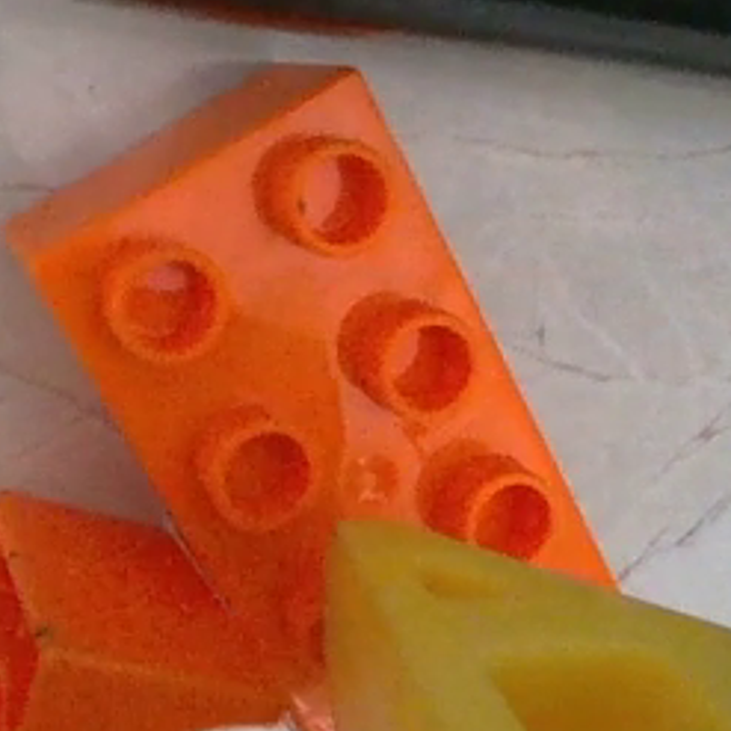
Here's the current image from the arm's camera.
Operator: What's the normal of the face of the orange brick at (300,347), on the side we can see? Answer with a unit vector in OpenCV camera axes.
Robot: [0.41, 0.22, -0.88]
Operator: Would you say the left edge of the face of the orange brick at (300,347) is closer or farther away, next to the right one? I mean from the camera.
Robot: Closer
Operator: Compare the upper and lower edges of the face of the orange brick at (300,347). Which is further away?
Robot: Lower
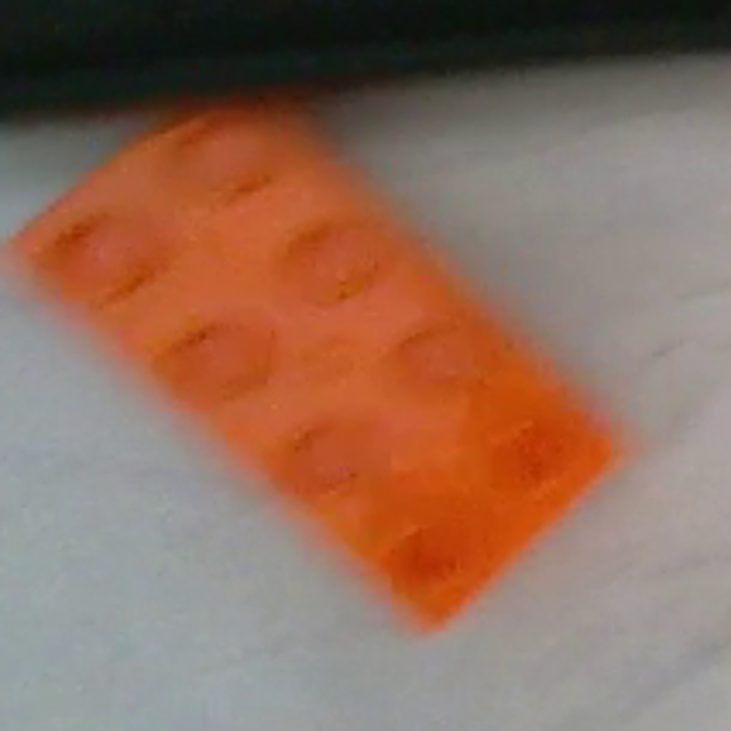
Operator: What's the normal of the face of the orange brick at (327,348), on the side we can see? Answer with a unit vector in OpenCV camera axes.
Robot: [-0.12, 0.08, -0.99]
